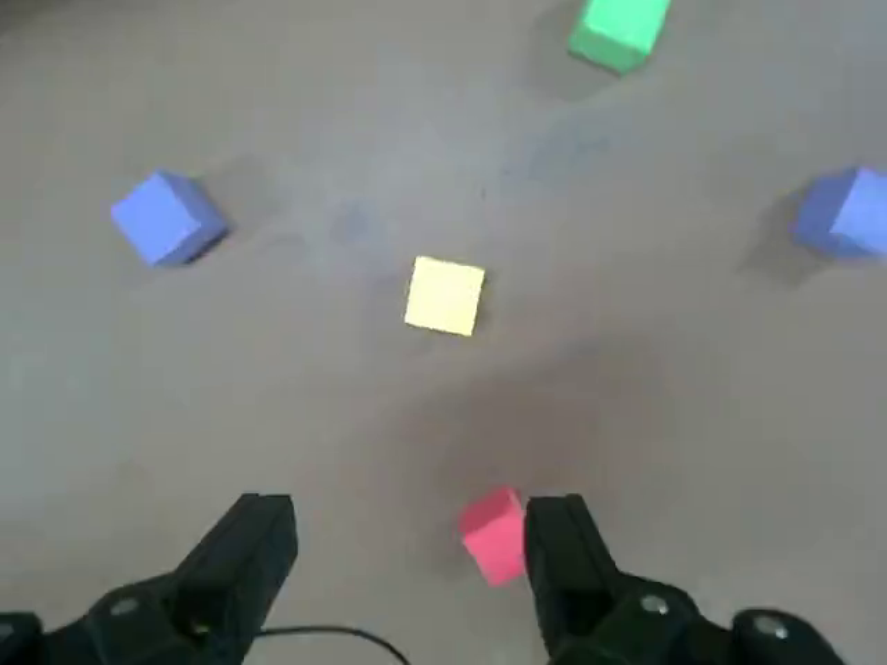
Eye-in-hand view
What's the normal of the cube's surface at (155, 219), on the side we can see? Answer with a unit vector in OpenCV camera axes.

[-0.02, 0.16, -0.99]

